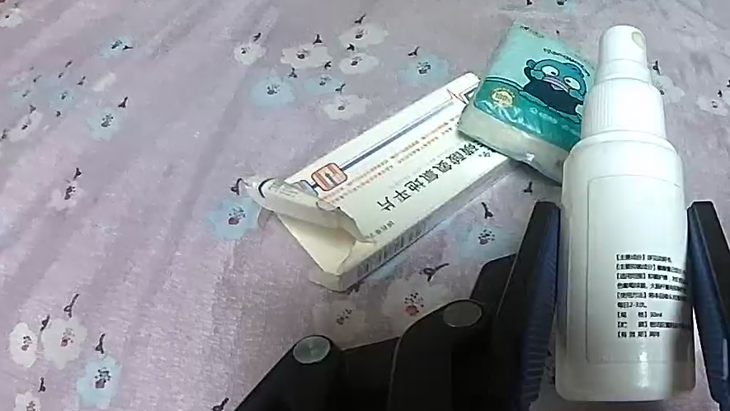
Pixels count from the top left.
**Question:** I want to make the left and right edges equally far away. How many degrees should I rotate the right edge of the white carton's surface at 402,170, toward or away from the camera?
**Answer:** Turn it 3° away from the camera.

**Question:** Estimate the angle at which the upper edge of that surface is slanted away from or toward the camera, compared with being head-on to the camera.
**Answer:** 43° away.

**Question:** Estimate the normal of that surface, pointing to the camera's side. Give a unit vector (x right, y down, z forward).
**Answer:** [-0.11, -0.63, -0.77]

